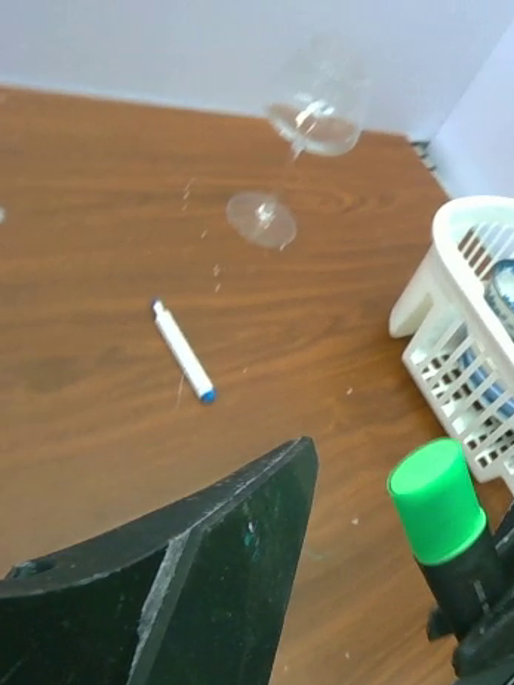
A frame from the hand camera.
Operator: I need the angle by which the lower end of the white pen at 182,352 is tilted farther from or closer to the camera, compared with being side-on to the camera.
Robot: closer by 27°
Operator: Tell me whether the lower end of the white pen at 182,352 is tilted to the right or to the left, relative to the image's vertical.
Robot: right
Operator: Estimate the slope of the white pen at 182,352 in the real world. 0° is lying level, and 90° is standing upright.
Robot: 1°
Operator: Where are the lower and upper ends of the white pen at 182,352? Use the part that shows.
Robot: 211,401 and 152,300
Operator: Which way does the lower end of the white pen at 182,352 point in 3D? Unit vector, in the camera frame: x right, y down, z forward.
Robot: x=0.46, y=0.79, z=-0.41
